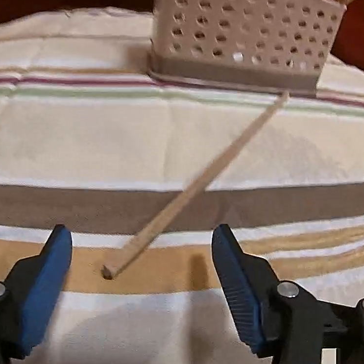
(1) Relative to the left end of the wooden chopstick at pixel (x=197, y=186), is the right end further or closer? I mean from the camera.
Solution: Further
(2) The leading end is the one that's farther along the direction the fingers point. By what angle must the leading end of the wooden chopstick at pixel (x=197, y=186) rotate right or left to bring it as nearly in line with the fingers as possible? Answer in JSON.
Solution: {"turn": "left", "degrees": 44}
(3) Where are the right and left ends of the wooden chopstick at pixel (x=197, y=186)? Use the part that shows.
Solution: (x=287, y=91) and (x=102, y=275)
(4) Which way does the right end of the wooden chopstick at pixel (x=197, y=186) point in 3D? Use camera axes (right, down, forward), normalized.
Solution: x=0.57, y=-0.52, z=0.63
